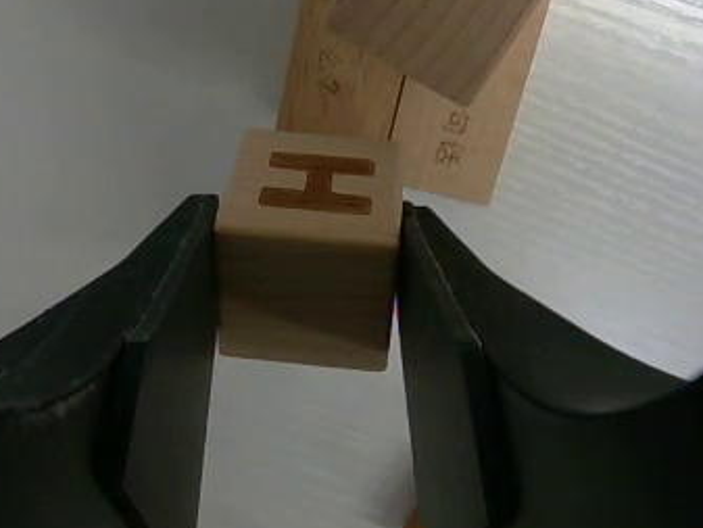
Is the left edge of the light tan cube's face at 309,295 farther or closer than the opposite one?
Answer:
Farther
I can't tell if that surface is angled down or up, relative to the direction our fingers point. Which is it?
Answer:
Up
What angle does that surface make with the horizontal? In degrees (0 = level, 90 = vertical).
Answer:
12°
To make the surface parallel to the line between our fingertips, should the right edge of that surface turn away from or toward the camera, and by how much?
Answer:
Turn it 7° away from the camera
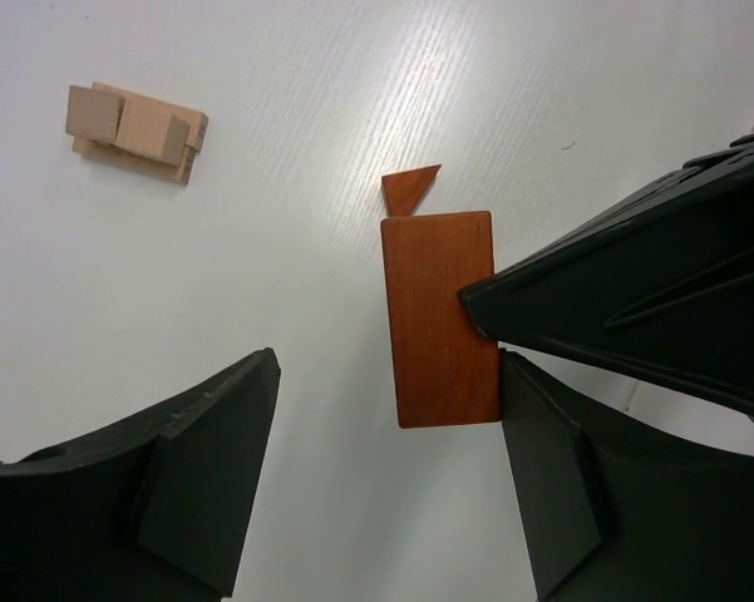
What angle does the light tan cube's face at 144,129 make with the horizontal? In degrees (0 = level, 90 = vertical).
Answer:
1°
